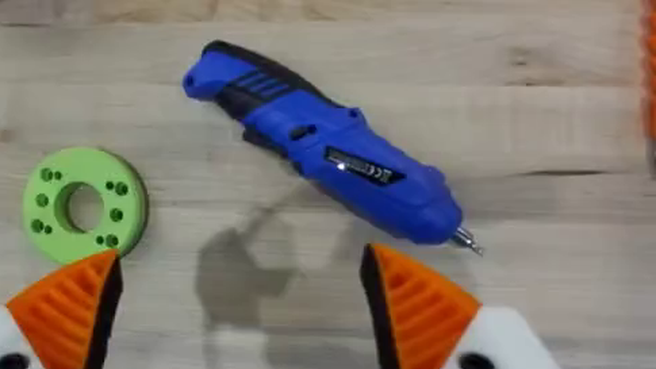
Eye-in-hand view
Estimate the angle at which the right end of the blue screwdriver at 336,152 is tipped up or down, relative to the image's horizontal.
36° down
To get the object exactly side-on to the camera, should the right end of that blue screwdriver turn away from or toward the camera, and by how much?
turn it 4° away from the camera
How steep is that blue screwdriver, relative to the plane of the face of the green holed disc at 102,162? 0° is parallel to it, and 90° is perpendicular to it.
2°
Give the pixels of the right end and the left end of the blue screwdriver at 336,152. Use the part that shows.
479,256 and 199,53
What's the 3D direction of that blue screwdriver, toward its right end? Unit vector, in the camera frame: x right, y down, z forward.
(0.80, 0.60, -0.03)
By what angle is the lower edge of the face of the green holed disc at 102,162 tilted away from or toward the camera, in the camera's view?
8° toward
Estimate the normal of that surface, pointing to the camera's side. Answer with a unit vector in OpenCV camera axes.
(0.07, -0.09, -0.99)
